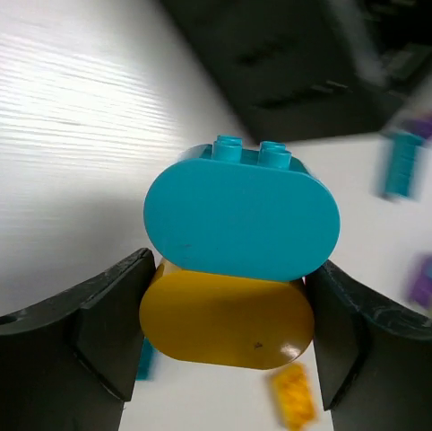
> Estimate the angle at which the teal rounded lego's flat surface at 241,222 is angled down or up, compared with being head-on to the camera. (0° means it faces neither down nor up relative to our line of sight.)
19° down
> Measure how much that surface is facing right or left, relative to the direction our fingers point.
1° right
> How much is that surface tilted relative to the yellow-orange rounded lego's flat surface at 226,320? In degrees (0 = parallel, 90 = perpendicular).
1°
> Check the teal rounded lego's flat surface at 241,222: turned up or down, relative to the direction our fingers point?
Up
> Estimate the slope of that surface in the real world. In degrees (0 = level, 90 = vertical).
32°
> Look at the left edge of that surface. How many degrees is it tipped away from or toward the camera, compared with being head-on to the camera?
0°
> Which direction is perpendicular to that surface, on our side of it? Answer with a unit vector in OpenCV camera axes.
(-0.07, 0.30, -0.95)
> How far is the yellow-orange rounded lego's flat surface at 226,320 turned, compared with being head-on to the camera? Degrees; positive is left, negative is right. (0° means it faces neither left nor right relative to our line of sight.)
3
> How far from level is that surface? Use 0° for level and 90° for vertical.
32°
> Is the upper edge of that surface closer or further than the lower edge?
Closer
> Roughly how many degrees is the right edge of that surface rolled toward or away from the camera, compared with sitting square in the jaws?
0°
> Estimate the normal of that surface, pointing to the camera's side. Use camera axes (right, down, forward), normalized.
(-0.08, 0.29, -0.95)
